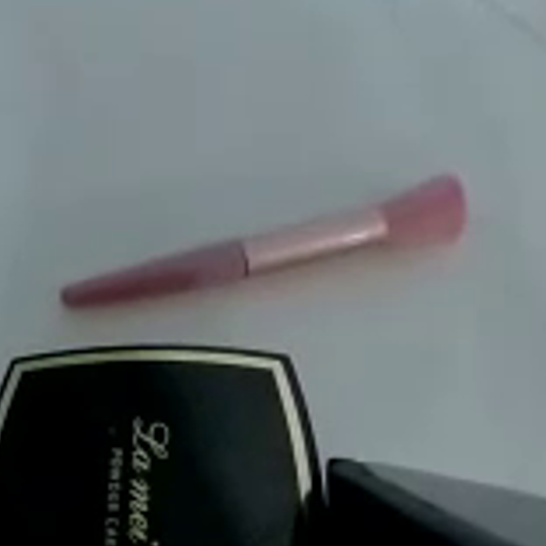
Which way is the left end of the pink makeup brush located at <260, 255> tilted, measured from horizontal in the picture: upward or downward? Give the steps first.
Ends: left <60, 300>; right <468, 203>
Result: Downward
